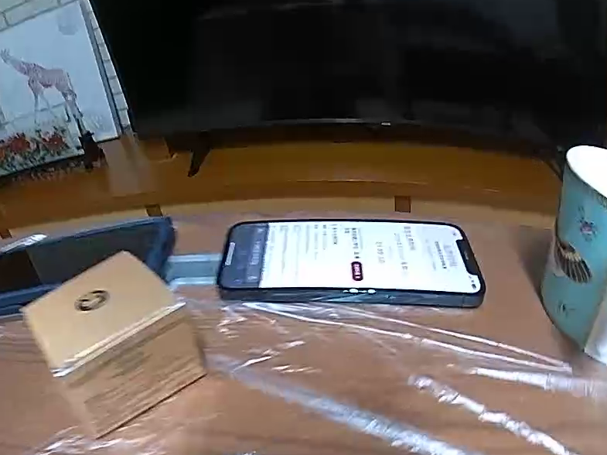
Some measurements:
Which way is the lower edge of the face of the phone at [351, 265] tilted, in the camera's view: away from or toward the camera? Toward.
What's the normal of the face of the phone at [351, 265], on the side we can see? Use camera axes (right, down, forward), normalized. [-0.07, -0.84, -0.53]
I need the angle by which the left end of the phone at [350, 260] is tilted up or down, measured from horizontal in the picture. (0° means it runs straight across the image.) 0 degrees.
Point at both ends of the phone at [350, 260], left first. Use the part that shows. [215, 264] and [484, 266]
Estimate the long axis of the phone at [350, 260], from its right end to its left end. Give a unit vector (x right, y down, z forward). [-1.00, 0.05, 0.05]
